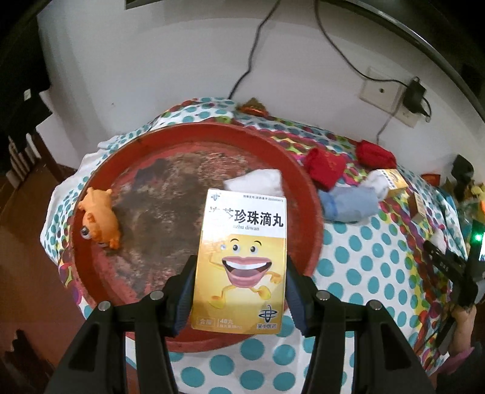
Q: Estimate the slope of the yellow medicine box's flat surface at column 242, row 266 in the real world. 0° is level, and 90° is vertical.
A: 14 degrees
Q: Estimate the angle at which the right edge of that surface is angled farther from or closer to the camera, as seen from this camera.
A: farther from the camera by 7 degrees
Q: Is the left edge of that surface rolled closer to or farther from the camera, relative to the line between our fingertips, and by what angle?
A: closer to the camera by 5 degrees
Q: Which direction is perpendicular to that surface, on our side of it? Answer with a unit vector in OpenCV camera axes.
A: [0.12, -0.41, -0.90]
